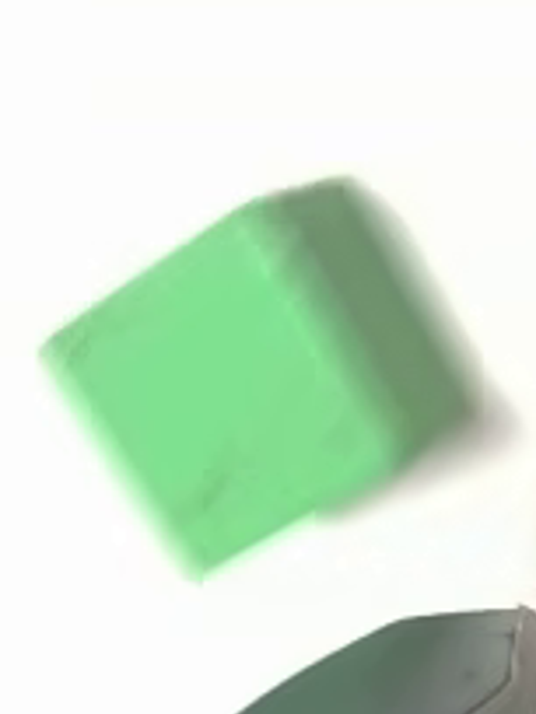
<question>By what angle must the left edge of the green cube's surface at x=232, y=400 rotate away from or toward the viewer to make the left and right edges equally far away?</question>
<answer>Turn it 21 degrees toward the viewer</answer>
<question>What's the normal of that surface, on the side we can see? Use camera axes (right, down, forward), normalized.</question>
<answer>x=-0.33, y=0.17, z=-0.93</answer>
